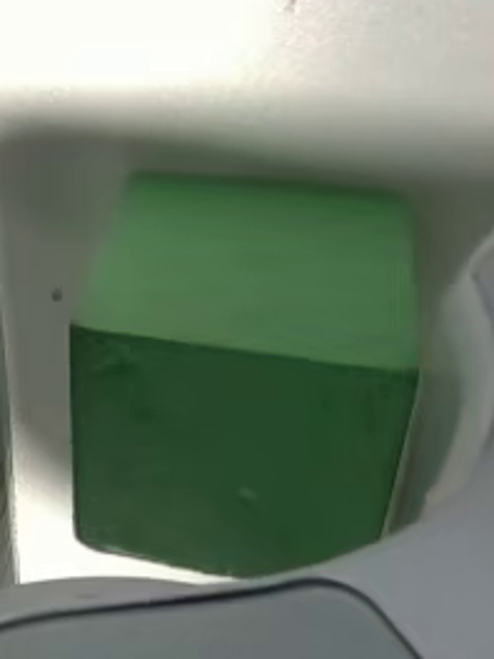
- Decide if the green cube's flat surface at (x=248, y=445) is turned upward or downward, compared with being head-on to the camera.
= Down
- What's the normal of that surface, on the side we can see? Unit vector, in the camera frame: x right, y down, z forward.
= (-0.08, 0.50, -0.86)
